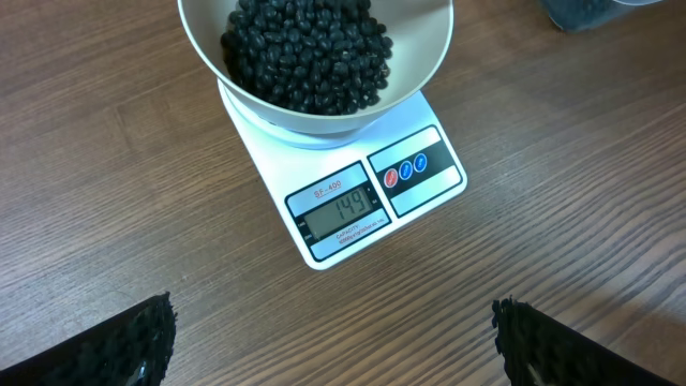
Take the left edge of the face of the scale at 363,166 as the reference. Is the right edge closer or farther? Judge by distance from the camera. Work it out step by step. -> Normal (right, down, forward): (0.18, -0.13, -0.97)
Result: Farther
